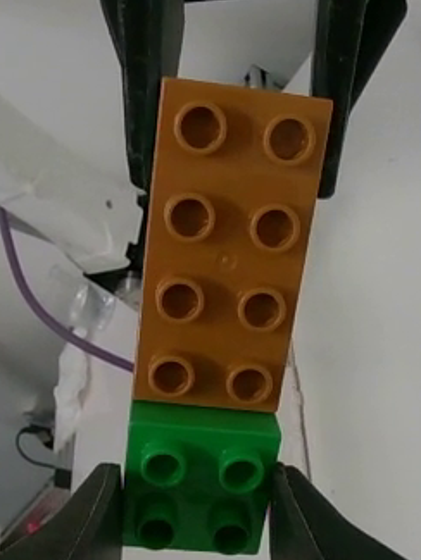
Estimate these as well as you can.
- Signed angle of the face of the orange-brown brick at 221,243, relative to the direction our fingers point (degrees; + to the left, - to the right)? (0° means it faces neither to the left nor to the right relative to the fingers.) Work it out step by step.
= Normal (right, down, forward): x=-0.04, y=0.22, z=-0.97
Fingers: x=-0.01, y=-0.65, z=0.76
Result: 3
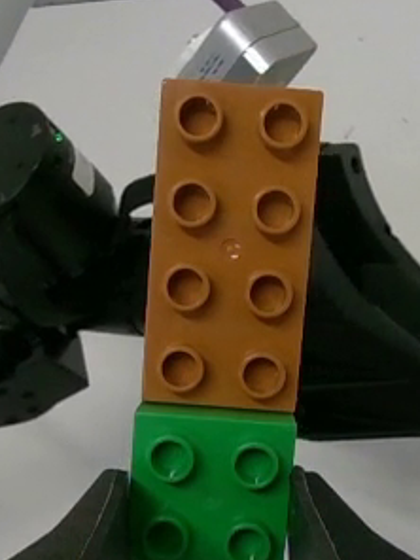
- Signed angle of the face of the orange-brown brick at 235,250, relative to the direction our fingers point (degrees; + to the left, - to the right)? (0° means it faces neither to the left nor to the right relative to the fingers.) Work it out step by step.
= Normal (right, down, forward): x=0.01, y=0.01, z=-1.00
Fingers: x=0.00, y=-0.66, z=0.75
Result: -1
